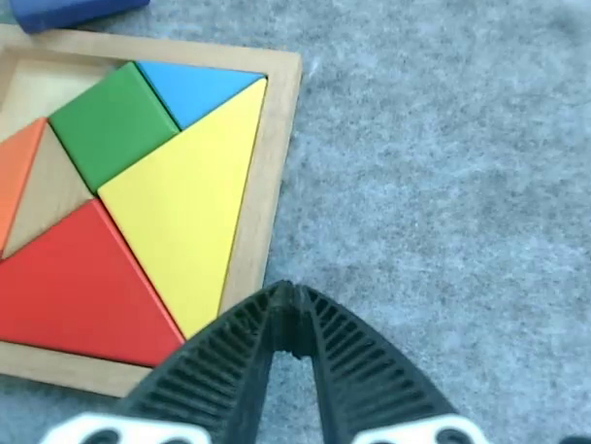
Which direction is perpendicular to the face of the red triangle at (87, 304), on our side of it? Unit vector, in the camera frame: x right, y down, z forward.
x=-0.13, y=-0.18, z=-0.97
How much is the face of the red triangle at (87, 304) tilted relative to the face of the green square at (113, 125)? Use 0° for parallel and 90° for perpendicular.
3°
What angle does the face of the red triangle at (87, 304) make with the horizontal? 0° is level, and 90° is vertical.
1°
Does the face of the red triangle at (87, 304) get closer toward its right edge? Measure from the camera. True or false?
true
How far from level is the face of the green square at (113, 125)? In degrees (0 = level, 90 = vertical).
2°
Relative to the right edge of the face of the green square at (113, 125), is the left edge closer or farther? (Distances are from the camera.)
farther
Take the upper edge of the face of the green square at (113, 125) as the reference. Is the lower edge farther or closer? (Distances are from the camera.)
closer
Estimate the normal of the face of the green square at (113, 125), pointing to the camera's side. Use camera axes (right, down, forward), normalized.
x=-0.08, y=-0.19, z=-0.98
